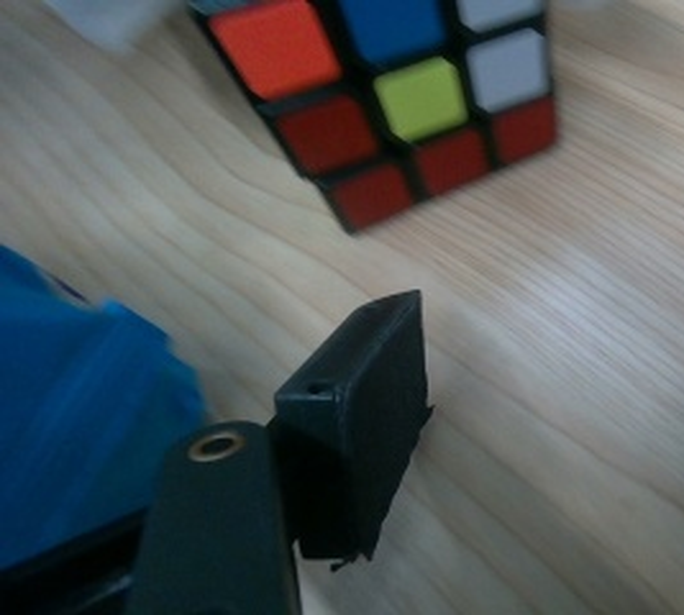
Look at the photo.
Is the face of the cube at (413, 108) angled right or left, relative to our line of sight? right
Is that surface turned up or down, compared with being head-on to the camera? down
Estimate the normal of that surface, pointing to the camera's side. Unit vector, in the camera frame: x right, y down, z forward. x=0.25, y=0.73, z=-0.64
